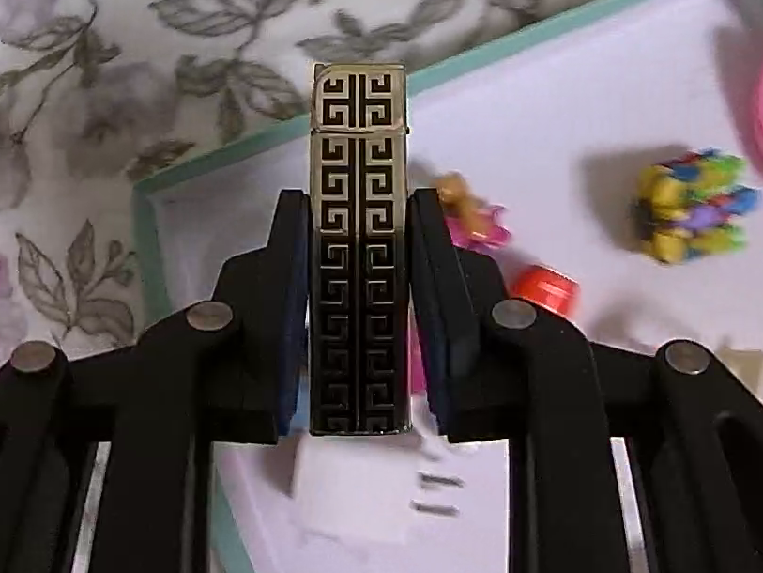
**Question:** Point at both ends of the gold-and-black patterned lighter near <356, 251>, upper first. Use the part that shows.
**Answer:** <357, 64> and <354, 437>

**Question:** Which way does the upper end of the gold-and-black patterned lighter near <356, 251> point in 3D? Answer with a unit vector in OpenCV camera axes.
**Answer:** (0.00, -1.00, -0.03)

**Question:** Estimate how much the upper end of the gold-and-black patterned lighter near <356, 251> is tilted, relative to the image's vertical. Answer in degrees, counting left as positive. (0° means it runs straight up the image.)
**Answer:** 0

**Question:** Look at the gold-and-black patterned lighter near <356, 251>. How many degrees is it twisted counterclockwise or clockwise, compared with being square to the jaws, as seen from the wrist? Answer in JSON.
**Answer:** {"direction": "clockwise", "degrees": 1}

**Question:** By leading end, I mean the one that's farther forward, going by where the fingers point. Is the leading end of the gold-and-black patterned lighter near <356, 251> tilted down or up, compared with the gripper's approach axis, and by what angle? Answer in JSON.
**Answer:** {"direction": "up", "degrees": 54}

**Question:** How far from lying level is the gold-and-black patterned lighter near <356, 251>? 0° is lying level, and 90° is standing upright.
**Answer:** 5°

